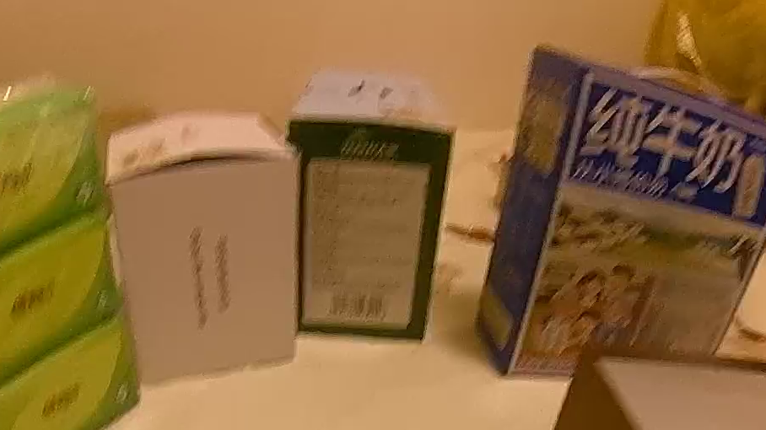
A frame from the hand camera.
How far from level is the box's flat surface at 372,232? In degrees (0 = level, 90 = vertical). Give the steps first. Normal (right, down, forward): [0.04, 0.35, -0.93]
Up: [0.11, -0.92, -0.37]
Result: 89 deg
